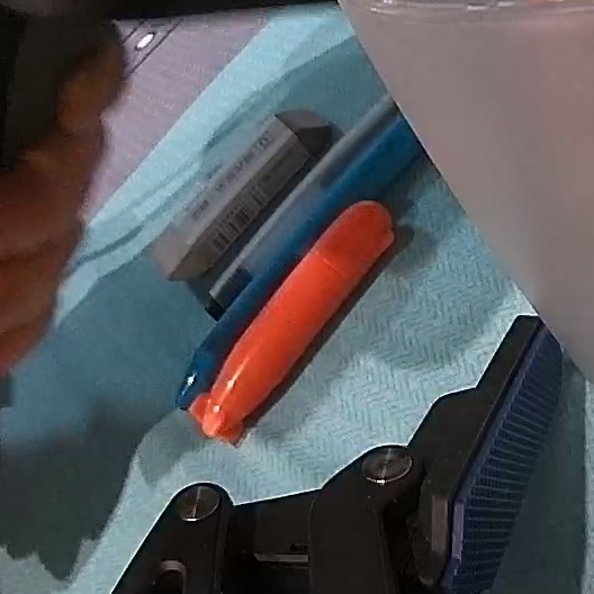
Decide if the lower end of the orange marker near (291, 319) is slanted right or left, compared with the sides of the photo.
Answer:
Left
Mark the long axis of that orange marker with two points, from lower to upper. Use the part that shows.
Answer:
(207, 435) and (382, 206)
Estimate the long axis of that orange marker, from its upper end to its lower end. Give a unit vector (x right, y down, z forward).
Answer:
[-0.65, 0.76, -0.02]
